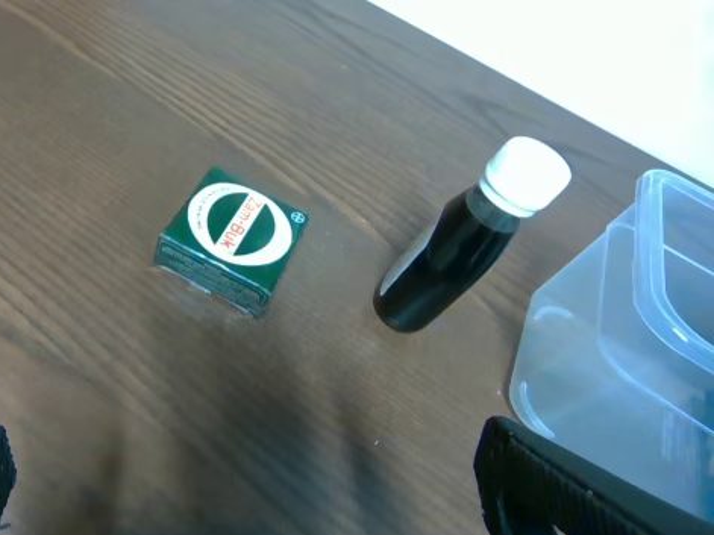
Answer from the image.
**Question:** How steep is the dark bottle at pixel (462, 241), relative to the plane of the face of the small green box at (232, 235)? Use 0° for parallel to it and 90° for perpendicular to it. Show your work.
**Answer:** Ends: upper (549, 147); lower (386, 323)
Axis, lower to upper (right, down, forward): [0.46, -0.63, -0.62]
Other normal: [0.44, -0.57, -0.69]
Result: 85 degrees.

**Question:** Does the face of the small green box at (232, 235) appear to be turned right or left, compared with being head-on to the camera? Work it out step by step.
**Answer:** Normal (right, down, forward): [0.44, -0.57, -0.69]
Result: Right.

